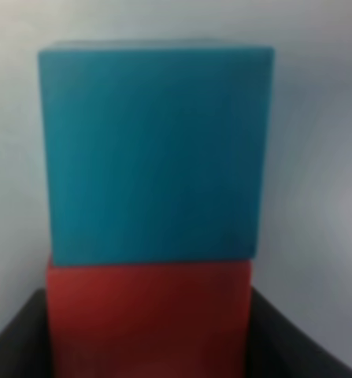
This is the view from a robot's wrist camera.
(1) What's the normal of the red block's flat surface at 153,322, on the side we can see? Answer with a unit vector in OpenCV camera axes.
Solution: [0.17, 0.29, -0.94]
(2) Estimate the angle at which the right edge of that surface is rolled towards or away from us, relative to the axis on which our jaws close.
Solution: 2° away from us
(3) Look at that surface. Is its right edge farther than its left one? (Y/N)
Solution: Y
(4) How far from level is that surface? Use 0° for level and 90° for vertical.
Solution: 2°
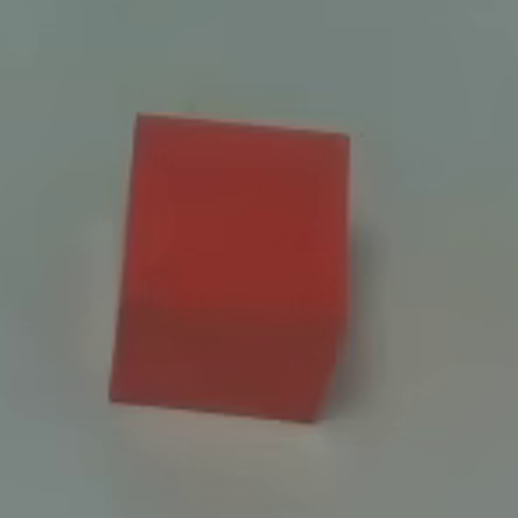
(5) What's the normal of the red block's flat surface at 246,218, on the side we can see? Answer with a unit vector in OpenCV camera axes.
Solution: [0.13, -0.50, -0.86]
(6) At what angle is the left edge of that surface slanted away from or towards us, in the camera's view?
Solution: 8° towards us
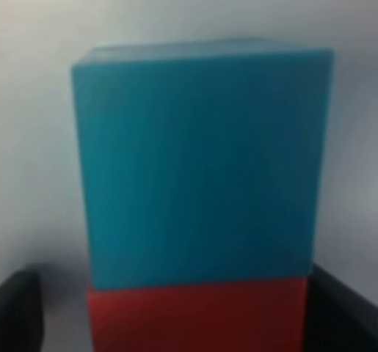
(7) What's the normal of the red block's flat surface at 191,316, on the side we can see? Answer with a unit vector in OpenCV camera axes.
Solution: [0.13, 0.39, -0.91]
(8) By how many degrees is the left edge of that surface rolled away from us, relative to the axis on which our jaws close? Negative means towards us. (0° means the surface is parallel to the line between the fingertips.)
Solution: 0
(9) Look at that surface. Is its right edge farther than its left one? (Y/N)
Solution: Y
